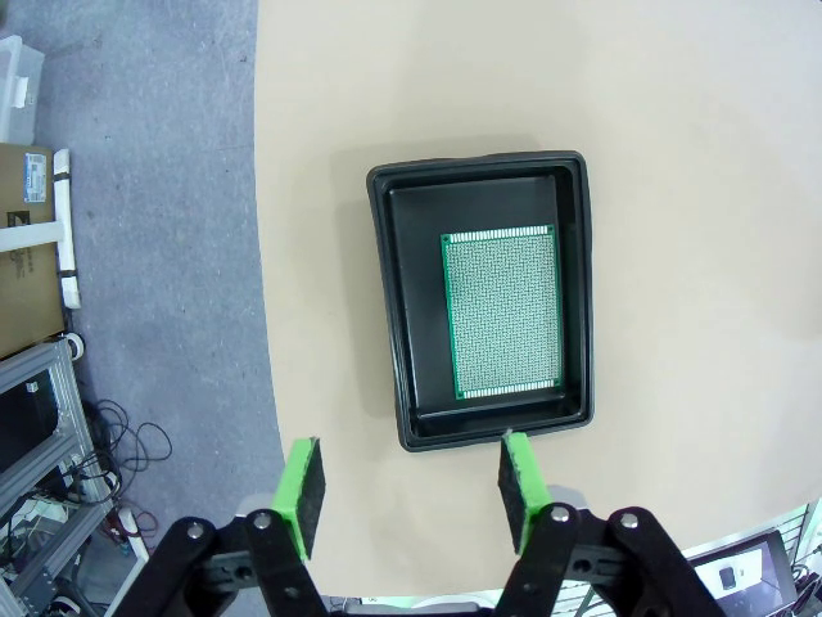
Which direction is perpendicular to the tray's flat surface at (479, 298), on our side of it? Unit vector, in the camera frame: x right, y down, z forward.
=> x=0.03, y=0.23, z=-0.97
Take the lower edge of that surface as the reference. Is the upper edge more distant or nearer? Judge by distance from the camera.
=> Nearer.
